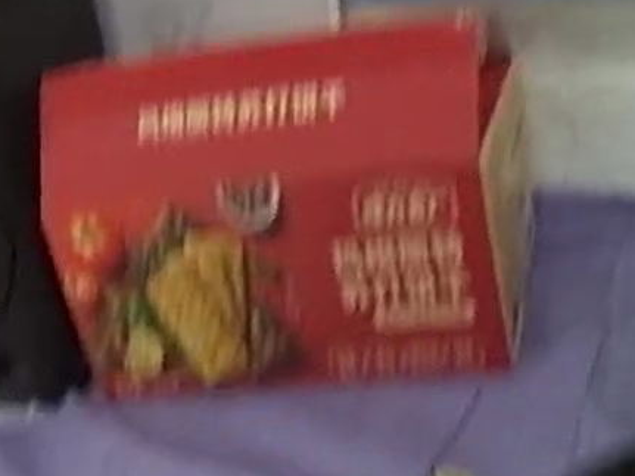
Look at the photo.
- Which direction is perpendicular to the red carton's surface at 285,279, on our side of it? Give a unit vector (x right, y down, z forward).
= [-0.27, 0.47, -0.84]
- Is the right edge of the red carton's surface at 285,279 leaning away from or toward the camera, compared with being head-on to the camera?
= Toward
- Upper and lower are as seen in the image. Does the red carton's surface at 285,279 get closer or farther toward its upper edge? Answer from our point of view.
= Closer
